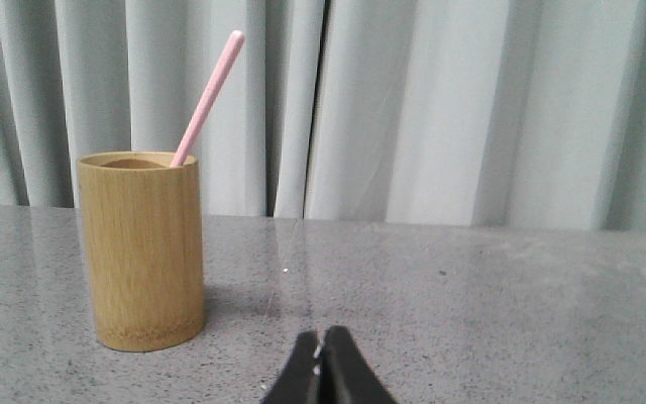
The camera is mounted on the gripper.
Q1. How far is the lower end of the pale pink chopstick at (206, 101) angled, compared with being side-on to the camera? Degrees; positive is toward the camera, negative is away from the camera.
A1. -18

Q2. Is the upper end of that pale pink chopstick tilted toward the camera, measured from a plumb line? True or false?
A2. true

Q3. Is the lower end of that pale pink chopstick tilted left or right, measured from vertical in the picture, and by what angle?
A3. 26° left

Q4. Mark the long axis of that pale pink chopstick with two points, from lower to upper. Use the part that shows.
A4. (174, 167) and (240, 31)

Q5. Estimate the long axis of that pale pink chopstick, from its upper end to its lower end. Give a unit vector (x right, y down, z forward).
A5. (-0.52, 0.78, 0.36)

